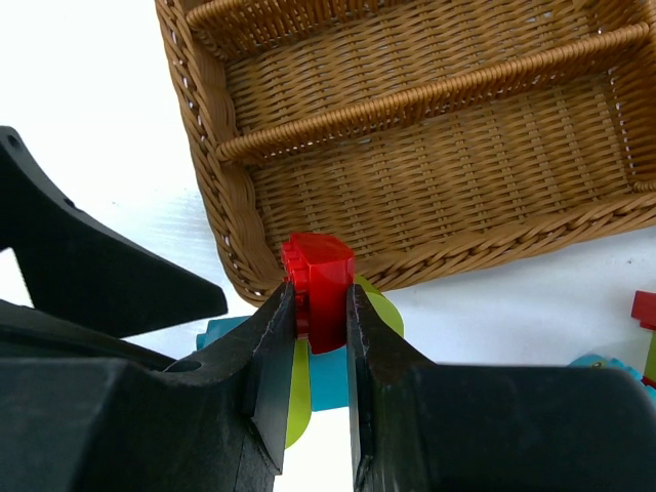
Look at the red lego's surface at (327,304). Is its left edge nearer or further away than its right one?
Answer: nearer
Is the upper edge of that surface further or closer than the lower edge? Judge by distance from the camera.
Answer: closer
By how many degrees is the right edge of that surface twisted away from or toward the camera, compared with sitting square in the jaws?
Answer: 20° away
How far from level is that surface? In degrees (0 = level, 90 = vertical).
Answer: 30°
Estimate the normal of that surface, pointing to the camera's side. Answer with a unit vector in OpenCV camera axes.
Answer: [0.30, 0.26, -0.92]
